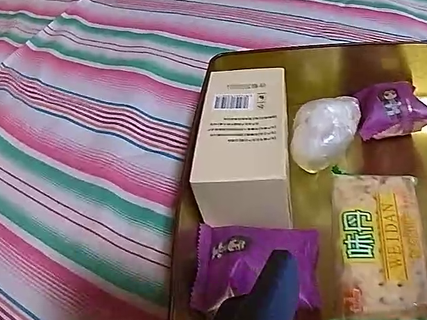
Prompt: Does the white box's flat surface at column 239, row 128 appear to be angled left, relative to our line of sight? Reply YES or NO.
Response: YES

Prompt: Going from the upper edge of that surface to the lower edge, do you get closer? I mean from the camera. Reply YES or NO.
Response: YES

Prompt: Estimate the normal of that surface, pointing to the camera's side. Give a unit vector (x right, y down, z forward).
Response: x=-0.17, y=-0.69, z=-0.70

